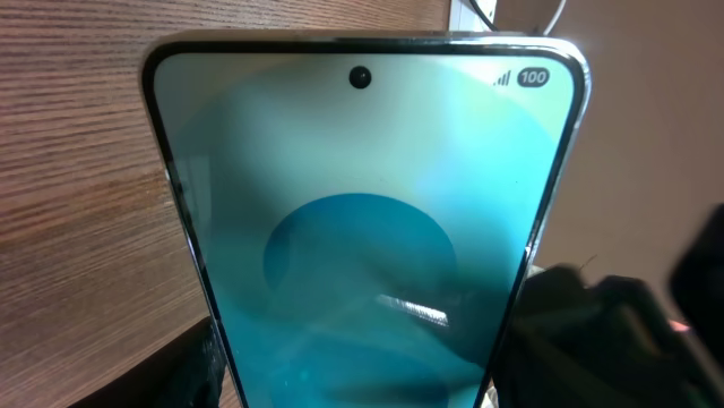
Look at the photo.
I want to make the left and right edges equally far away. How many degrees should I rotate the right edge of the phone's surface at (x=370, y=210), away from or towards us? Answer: Turn it 1° away from us
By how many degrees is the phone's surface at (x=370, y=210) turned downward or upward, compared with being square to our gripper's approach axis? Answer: 0°
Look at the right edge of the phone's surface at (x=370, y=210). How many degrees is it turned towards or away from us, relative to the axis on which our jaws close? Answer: 1° towards
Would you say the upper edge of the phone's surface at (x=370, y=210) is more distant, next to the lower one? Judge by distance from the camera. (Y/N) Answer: N
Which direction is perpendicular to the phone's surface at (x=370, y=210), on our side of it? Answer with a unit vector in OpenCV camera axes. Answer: x=-0.03, y=0.43, z=-0.90
